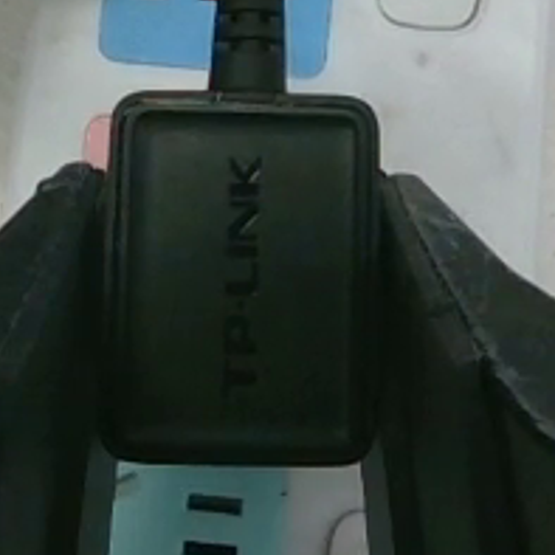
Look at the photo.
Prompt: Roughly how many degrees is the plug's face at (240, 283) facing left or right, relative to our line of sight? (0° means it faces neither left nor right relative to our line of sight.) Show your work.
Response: Normal (right, down, forward): x=0.04, y=-0.04, z=-1.00
Result: Right by 1 degree

